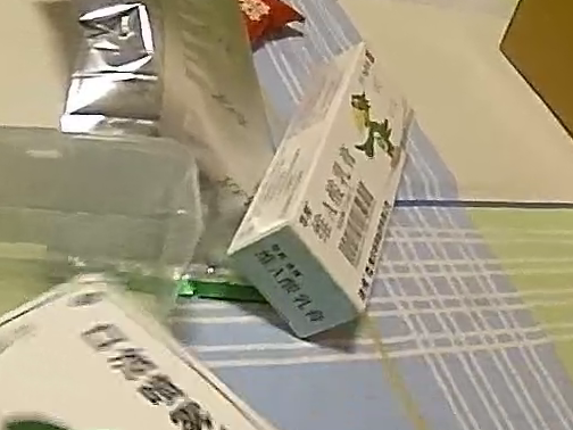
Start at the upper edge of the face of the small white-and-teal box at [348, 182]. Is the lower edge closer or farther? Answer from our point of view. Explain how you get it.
Normal (right, down, forward): x=0.75, y=-0.40, z=-0.54
Result: closer

